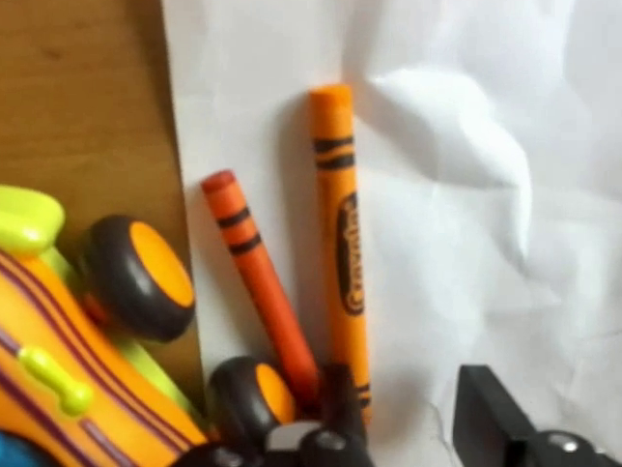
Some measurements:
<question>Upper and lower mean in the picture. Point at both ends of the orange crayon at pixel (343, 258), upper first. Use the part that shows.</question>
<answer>(326, 85) and (360, 423)</answer>
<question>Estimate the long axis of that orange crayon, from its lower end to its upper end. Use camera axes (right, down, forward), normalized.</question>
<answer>(-0.12, -0.94, -0.32)</answer>
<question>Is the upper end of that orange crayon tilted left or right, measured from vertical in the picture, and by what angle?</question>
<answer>6° left</answer>
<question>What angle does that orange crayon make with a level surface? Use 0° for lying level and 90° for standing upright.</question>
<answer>0°</answer>
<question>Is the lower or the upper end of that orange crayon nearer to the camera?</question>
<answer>upper</answer>
